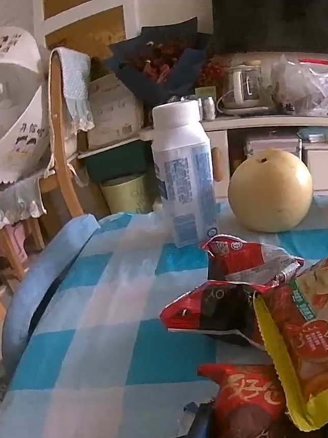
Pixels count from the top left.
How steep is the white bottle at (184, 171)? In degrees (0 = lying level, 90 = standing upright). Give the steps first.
Ends: lower (199, 242); upper (172, 102)
Axis, upper to lower (right, down, forward): [0.25, 0.91, 0.33]
Up: [-0.22, -0.90, -0.38]
Result: 86°.
